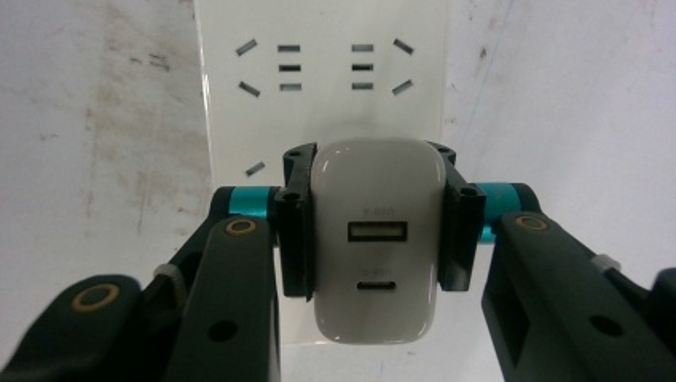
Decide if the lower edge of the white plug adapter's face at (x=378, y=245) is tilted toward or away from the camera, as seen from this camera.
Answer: away
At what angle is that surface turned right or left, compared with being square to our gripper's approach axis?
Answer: 0 degrees
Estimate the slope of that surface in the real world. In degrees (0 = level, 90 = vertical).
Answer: 3 degrees
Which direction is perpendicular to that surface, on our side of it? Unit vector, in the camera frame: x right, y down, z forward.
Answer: [0.00, 0.24, -0.97]
